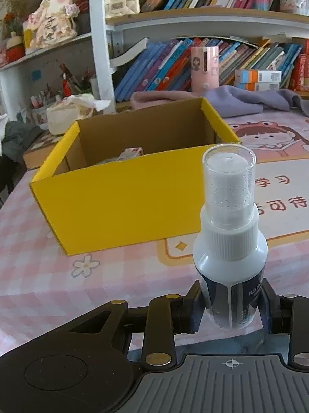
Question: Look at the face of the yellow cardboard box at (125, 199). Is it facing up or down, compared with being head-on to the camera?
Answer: Down

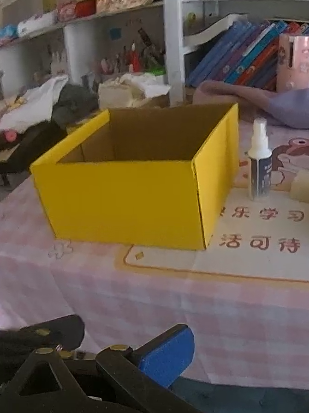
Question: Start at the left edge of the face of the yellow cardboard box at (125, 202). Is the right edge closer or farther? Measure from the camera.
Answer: Closer

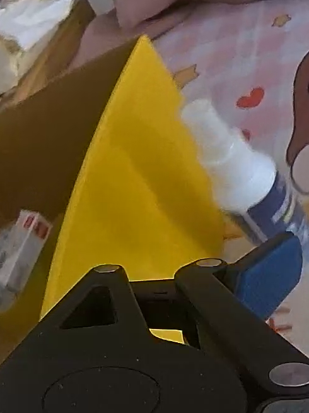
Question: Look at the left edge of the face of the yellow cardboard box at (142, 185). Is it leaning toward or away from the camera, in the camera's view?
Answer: Toward

